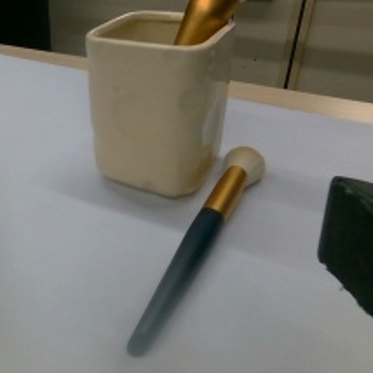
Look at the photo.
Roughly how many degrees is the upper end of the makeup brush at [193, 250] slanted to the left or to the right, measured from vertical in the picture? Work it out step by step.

Ends: upper [253, 149]; lower [131, 354]
Result: To the right by 31°

